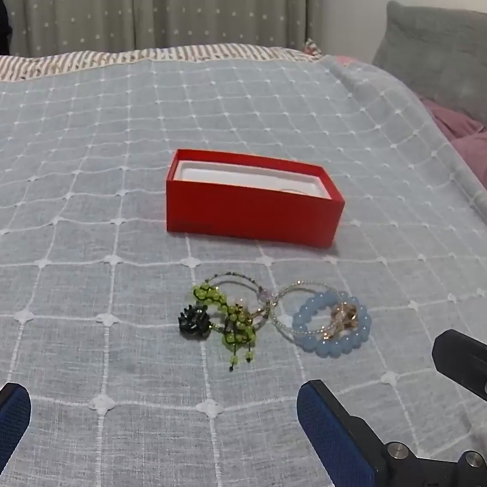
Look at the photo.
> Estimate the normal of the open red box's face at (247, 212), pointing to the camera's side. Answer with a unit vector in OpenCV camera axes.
x=0.03, y=0.58, z=-0.81
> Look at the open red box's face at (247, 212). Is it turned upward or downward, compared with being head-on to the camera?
down
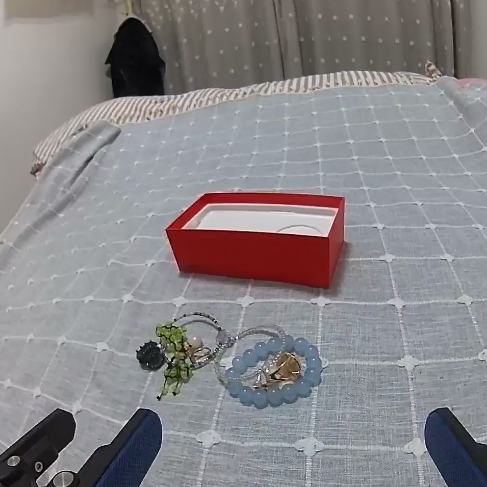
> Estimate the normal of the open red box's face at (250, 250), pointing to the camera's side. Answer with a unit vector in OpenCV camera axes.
x=-0.39, y=0.52, z=-0.76
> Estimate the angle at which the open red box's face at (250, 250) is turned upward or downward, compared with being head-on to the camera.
35° down
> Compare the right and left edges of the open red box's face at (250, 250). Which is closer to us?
right
